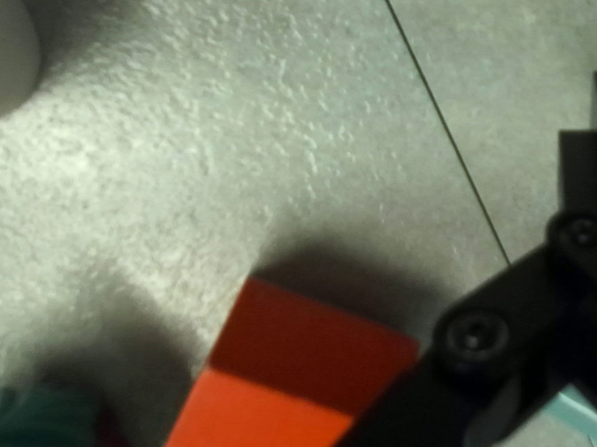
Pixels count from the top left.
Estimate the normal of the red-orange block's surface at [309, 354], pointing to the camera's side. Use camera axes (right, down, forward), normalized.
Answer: (0.29, -0.62, -0.73)
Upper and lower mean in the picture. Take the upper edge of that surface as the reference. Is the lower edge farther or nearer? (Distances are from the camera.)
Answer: nearer
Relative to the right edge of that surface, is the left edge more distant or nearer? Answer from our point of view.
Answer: nearer
